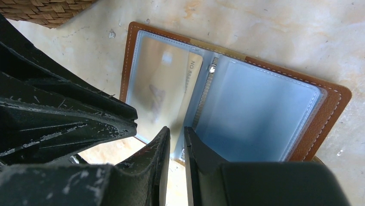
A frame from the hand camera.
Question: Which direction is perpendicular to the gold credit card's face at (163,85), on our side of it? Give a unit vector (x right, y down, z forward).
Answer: (-0.49, 0.18, -0.85)

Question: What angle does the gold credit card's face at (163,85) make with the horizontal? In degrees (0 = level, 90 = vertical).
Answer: 2 degrees

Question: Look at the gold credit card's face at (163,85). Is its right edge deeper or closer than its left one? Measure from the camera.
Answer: closer

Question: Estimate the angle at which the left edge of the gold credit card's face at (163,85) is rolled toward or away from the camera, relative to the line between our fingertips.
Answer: 30 degrees away

